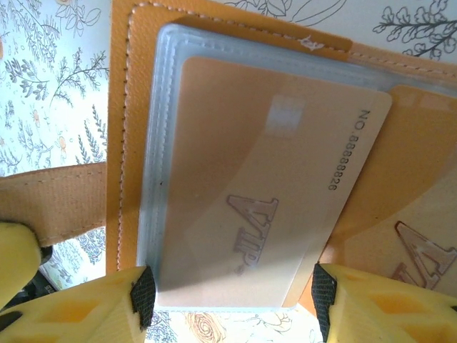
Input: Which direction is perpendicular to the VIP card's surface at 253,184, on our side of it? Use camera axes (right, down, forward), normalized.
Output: [0.10, 0.49, -0.87]
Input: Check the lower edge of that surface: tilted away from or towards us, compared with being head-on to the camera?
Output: away
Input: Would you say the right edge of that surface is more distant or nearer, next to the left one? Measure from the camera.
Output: more distant
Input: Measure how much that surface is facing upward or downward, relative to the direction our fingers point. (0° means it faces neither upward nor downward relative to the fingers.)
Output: 4 degrees down
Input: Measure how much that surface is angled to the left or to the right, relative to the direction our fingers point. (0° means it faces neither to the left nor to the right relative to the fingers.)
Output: 6 degrees right
